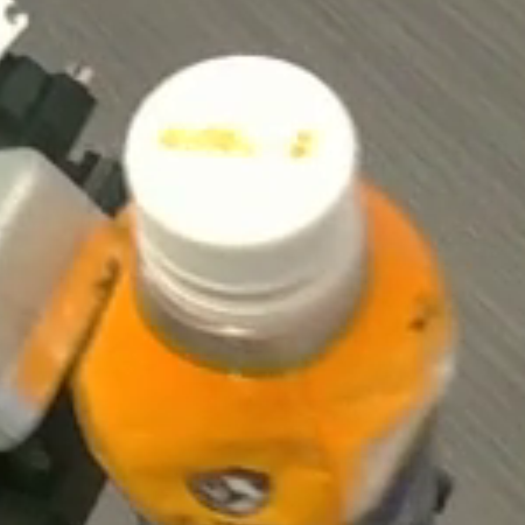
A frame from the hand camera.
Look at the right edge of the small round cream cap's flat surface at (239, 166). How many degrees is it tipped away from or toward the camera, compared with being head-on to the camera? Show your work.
Normal (right, down, forward): [0.02, -0.46, -0.89]
Result: 0°
